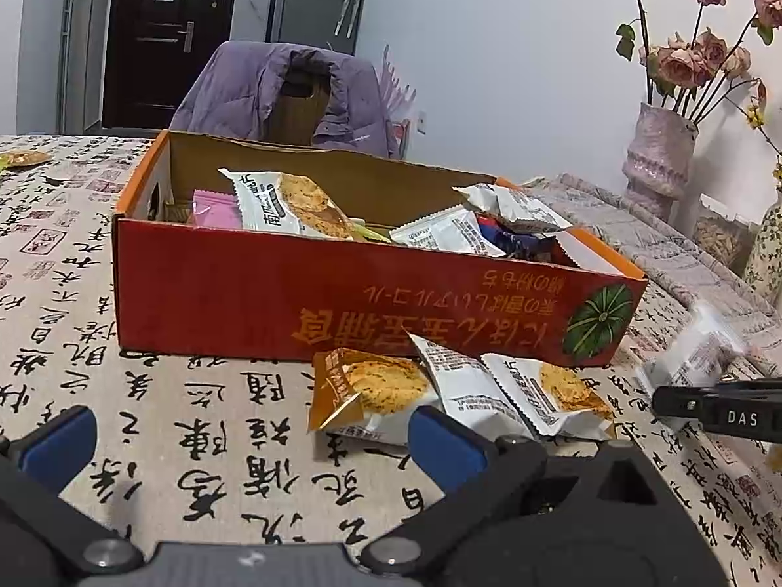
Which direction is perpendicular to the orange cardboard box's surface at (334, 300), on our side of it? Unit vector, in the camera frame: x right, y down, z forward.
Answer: x=0.30, y=0.52, z=-0.80
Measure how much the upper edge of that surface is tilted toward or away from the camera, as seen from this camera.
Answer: 33° toward the camera.
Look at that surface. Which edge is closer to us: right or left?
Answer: The left edge.
